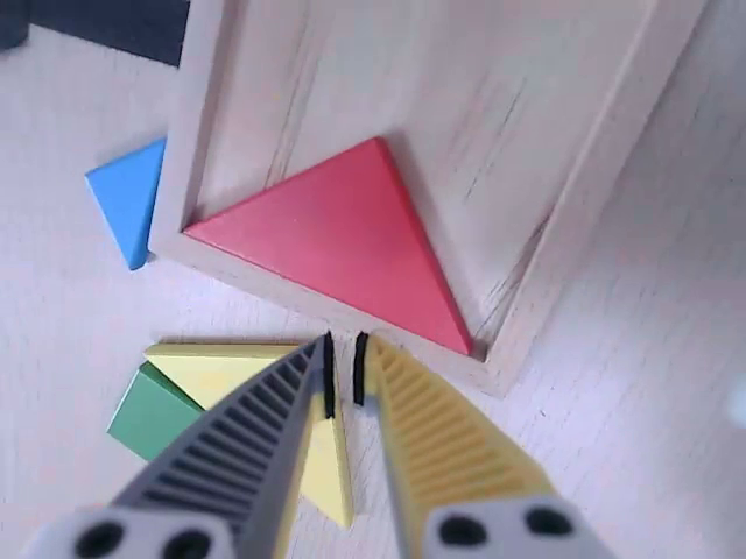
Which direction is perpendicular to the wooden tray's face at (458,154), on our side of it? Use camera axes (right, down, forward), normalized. (-0.19, 0.28, -0.94)
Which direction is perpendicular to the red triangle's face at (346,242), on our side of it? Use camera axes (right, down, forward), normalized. (-0.22, 0.33, -0.92)
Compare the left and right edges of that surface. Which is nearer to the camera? right
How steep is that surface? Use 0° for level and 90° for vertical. 1 degree
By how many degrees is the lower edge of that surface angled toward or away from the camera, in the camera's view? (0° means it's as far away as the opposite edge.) 16 degrees away
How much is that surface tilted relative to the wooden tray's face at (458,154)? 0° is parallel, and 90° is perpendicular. 3 degrees
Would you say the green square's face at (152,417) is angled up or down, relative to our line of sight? down
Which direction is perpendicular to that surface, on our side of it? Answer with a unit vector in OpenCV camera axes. (-0.20, 0.30, -0.93)
